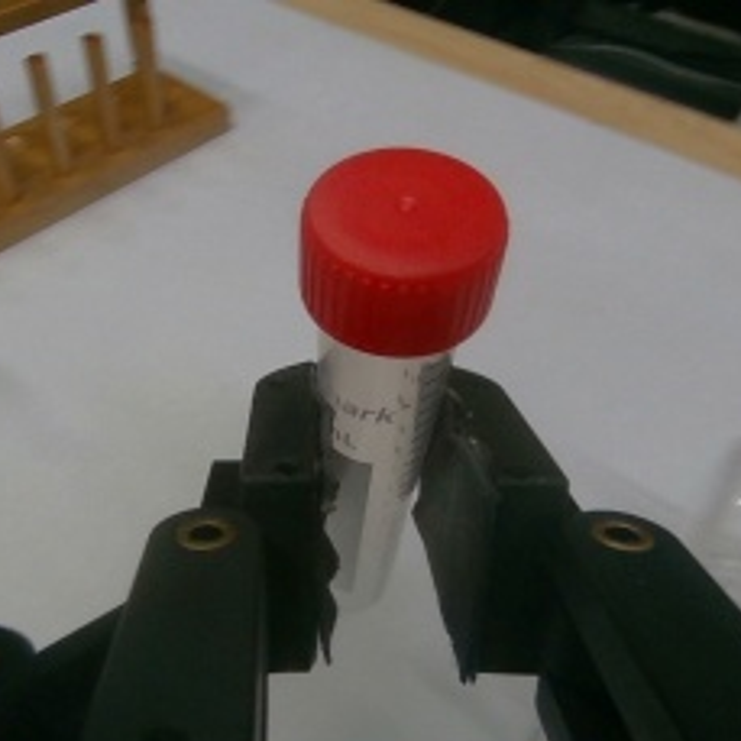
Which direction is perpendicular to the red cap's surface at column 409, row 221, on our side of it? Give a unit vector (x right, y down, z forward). [0.06, -0.56, -0.82]
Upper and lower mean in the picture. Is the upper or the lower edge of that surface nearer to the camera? Lower.
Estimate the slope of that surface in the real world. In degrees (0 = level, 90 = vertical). 7 deg.
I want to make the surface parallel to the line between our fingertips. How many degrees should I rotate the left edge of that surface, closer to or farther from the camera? Turn it closer to the camera by 1 deg.
